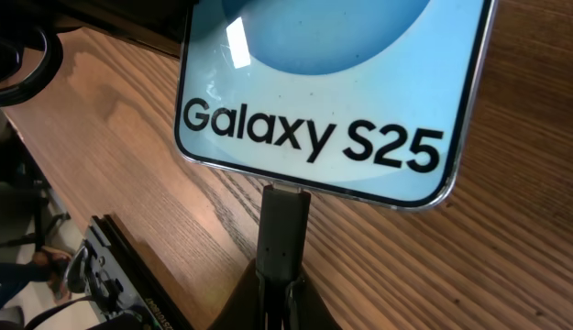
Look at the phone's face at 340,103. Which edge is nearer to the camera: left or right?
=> right
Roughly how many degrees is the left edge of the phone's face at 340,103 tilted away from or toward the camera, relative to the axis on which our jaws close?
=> 22° away
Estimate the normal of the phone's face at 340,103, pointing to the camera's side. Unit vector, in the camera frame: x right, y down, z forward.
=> (-0.36, 0.05, -0.93)
